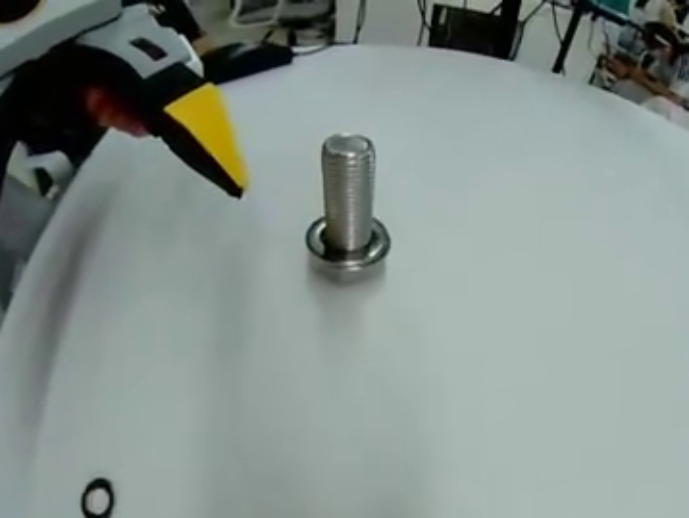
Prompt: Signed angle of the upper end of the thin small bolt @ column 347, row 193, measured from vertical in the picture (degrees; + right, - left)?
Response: -1

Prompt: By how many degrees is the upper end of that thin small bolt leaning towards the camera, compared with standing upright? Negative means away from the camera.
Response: -2

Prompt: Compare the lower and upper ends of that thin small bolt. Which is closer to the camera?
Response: upper

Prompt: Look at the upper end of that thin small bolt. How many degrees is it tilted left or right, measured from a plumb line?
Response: 0 deg

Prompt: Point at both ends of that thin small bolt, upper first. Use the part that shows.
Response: column 346, row 135 and column 348, row 253

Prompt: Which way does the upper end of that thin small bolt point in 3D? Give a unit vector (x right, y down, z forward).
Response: x=-0.02, y=-0.72, z=-0.70

